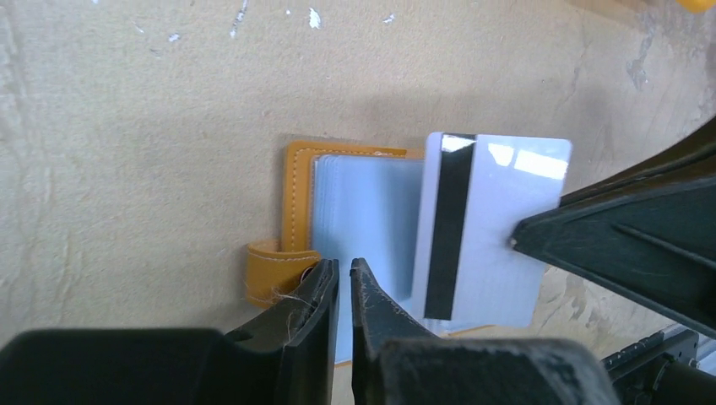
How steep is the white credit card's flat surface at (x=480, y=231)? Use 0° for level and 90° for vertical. 38°
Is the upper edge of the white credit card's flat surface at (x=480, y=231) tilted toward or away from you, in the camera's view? Toward
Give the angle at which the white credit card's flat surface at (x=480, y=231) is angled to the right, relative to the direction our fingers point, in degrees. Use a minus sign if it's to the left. -9
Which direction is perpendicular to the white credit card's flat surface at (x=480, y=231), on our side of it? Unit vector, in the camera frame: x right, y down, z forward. (-0.14, 0.28, -0.95)
